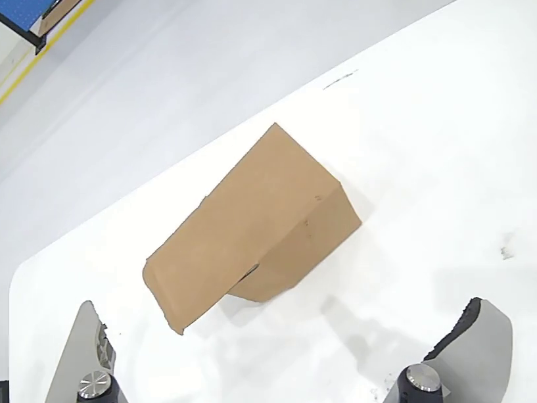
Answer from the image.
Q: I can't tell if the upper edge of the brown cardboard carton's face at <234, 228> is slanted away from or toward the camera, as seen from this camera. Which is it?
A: away
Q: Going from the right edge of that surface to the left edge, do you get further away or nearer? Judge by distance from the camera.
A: further away
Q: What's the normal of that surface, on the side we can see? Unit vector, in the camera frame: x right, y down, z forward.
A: x=-0.45, y=-0.36, z=-0.82
